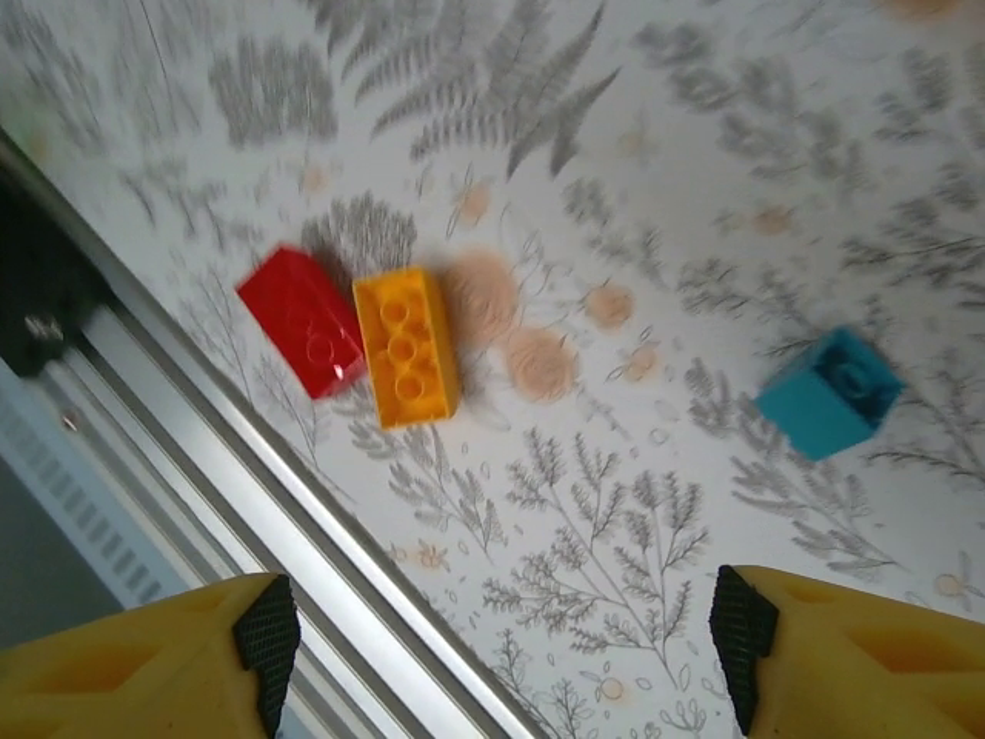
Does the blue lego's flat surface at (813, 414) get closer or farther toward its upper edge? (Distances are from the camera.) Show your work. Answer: Normal (right, down, forward): (-0.65, 0.50, -0.57)
Result: Closer
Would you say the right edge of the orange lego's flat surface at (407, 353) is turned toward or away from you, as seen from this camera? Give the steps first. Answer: Normal (right, down, forward): (-0.17, 0.01, -0.99)
Result: Toward
